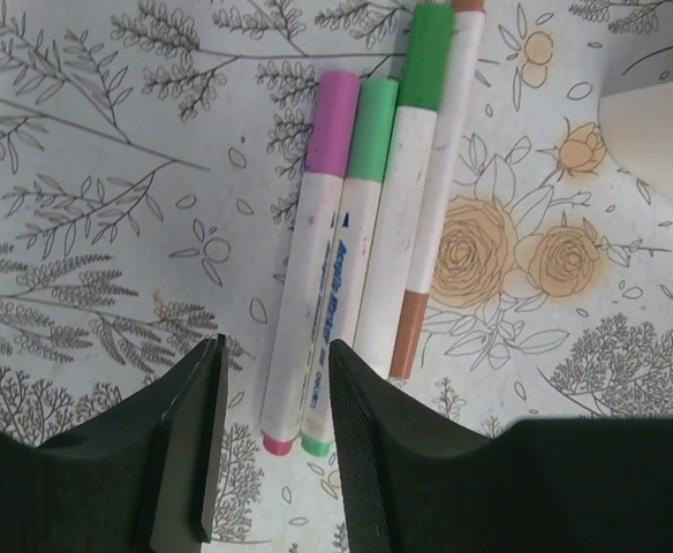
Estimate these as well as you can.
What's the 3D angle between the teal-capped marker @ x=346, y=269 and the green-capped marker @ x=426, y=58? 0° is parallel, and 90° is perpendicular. 3°
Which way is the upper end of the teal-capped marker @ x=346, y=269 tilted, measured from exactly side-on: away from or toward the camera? Toward
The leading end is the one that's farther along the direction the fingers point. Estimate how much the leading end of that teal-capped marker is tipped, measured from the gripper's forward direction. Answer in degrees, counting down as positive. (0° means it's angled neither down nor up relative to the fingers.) -51
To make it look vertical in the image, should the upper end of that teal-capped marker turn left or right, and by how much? Turn it 12° left
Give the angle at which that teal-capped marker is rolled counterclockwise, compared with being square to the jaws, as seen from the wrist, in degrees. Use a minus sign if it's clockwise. -14
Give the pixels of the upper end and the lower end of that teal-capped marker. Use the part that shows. x=387, y=78 and x=305, y=453
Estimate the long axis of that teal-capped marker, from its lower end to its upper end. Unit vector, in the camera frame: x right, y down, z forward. [0.21, -0.97, -0.15]
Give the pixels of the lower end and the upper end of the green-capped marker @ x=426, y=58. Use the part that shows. x=417, y=108 and x=436, y=4
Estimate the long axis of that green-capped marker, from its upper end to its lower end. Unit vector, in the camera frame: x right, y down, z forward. [-0.16, 0.98, 0.12]
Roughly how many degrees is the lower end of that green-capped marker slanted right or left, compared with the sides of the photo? 10° left
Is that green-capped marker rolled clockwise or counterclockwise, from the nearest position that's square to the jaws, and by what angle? 11° clockwise
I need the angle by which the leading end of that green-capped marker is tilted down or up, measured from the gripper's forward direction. 49° up
